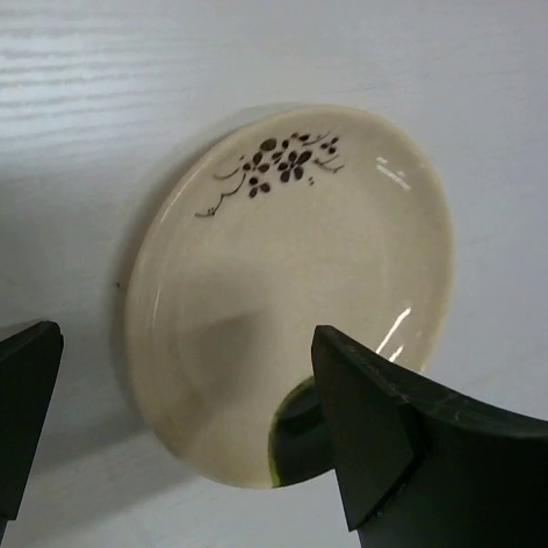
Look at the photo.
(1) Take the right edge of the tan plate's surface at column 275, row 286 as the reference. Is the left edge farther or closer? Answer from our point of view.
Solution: Closer.
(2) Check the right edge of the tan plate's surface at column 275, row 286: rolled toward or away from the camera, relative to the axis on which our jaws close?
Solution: Away.
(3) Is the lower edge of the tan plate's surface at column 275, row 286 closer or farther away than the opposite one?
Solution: Farther away.
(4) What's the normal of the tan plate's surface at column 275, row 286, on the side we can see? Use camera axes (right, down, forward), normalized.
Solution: [0.55, 0.23, -0.80]
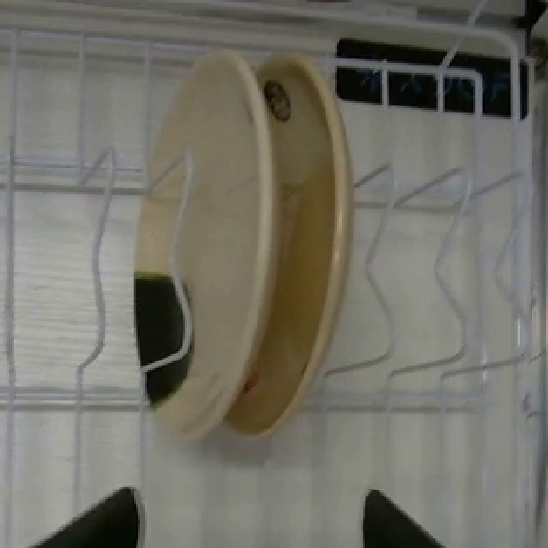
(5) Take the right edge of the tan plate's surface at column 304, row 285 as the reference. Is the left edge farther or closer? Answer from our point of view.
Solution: Farther.
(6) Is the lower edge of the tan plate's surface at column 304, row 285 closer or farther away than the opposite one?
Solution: Closer.
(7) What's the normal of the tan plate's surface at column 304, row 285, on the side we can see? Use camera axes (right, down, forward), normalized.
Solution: [-0.91, -0.15, -0.39]
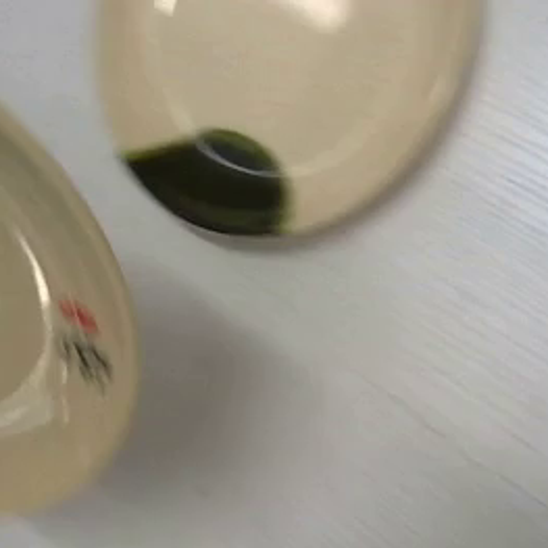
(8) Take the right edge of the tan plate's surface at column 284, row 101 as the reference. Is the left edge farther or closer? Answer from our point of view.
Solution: Farther.
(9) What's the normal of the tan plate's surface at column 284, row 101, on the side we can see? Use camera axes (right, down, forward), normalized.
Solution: [-0.40, -0.17, -0.90]
